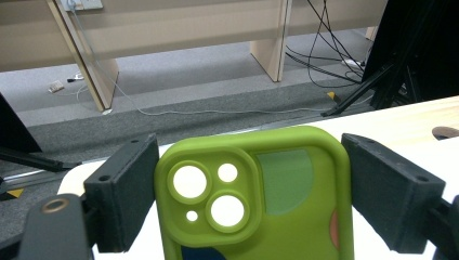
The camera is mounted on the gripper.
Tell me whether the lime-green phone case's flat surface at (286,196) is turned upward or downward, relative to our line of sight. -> Downward.
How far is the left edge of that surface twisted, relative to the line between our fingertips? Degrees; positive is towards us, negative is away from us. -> 1
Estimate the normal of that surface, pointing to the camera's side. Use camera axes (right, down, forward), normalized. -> [0.02, 0.10, -0.99]
